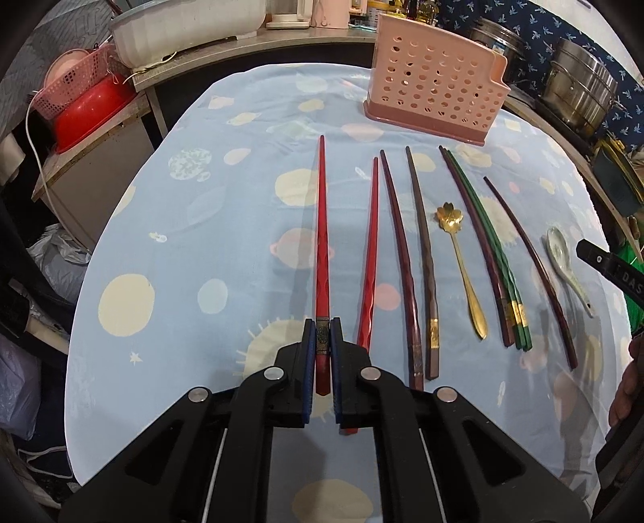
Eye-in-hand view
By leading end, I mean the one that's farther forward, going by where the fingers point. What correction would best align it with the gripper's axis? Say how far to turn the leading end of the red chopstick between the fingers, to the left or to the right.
0°
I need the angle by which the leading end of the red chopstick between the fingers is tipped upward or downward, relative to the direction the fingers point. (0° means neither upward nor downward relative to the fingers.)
37° up
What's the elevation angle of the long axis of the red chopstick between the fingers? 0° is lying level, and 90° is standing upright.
9°
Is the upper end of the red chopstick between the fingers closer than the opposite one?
No
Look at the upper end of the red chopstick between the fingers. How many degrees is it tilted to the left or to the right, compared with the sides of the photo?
0°
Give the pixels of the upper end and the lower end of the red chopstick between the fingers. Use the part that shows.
[321, 135] and [322, 395]
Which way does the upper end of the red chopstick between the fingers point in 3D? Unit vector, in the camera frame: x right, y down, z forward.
[0.00, -0.79, 0.62]
